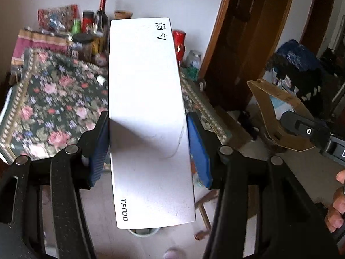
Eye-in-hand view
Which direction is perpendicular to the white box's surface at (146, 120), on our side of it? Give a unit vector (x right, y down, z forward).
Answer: (0.14, -0.11, -0.98)
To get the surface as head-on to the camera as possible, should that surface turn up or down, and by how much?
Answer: Turn it 9° down
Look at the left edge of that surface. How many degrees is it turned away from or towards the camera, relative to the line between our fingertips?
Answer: 0°
